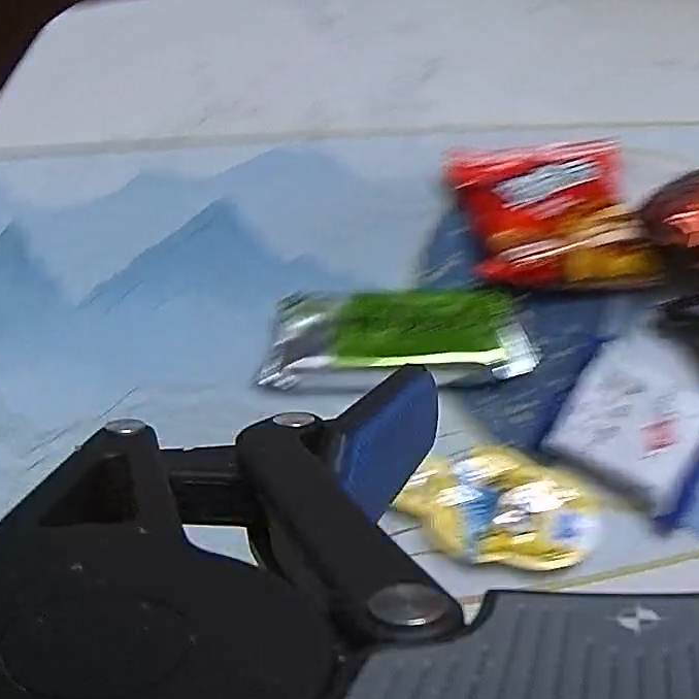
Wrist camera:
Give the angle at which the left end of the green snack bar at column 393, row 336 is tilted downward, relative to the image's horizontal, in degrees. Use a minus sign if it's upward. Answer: 3
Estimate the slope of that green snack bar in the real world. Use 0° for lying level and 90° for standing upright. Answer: 0°.
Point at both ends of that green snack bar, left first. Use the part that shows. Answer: column 253, row 342 and column 534, row 327
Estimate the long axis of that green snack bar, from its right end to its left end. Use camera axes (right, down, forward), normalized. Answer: [-1.00, 0.06, 0.02]
